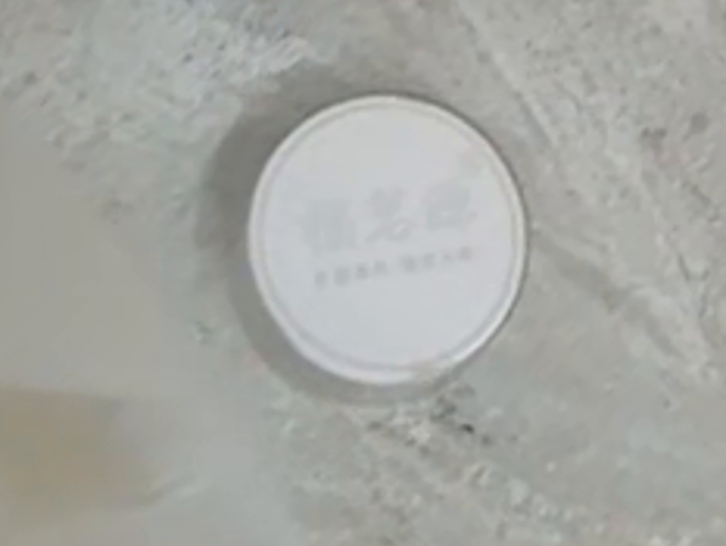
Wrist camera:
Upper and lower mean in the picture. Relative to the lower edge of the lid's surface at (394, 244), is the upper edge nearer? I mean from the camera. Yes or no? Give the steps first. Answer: Normal (right, down, forward): (0.24, -0.34, -0.91)
Result: No
